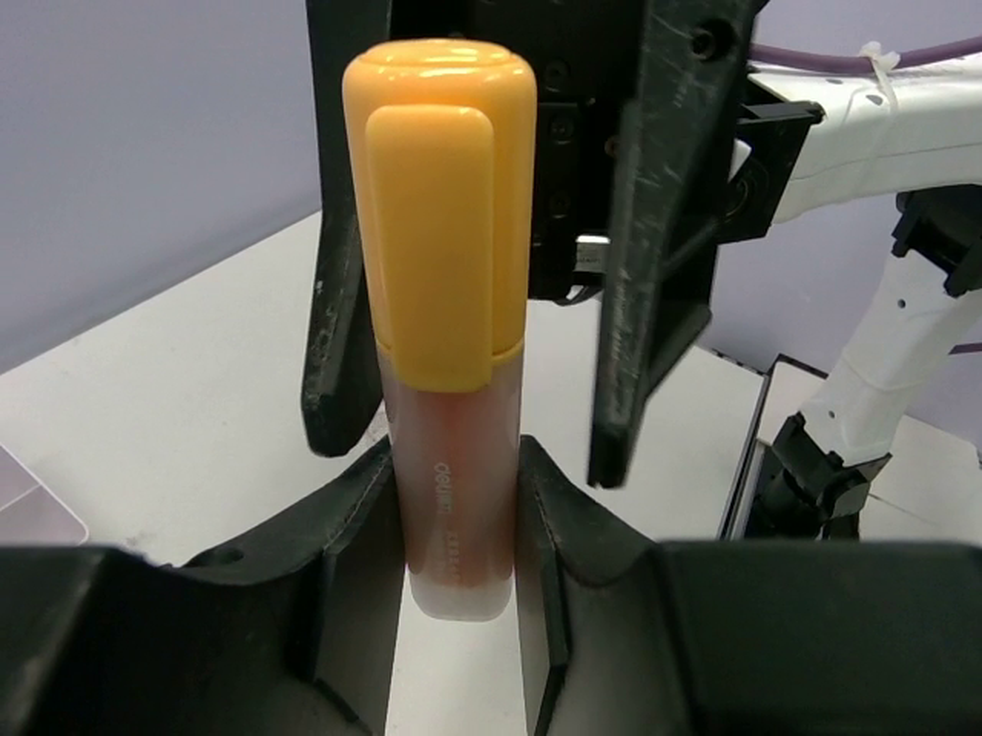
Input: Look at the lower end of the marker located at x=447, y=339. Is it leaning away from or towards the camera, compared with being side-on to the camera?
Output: Away
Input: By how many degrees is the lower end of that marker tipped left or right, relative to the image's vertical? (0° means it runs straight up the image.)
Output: Right by 3 degrees
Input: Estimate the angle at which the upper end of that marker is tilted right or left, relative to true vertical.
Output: Left by 10 degrees
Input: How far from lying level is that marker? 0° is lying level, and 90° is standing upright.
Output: 80 degrees
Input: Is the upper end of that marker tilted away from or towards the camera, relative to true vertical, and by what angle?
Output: Away by 1 degree
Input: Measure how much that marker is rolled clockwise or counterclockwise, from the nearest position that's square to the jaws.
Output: 0 degrees
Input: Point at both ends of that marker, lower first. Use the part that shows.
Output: x=464, y=621 and x=430, y=41
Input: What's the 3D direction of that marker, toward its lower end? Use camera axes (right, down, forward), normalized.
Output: x=0.00, y=0.76, z=0.65
